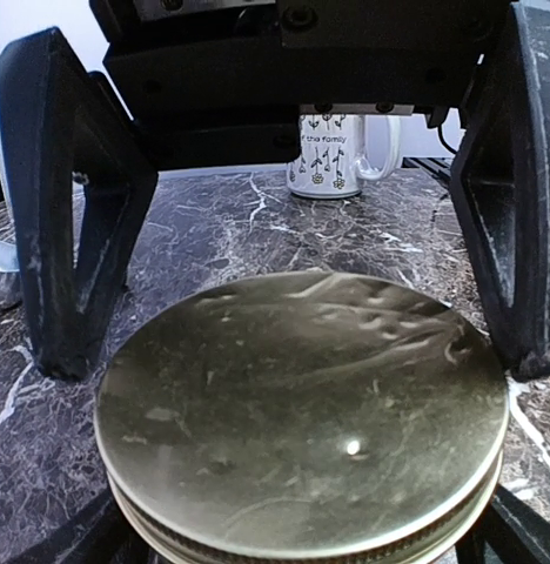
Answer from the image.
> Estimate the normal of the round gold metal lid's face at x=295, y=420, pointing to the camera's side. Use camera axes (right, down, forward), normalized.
[-0.09, -0.84, -0.54]
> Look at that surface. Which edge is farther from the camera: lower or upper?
upper
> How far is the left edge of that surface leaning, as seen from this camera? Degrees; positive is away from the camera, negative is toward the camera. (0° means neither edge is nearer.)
5
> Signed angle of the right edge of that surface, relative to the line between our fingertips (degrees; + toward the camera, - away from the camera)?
3
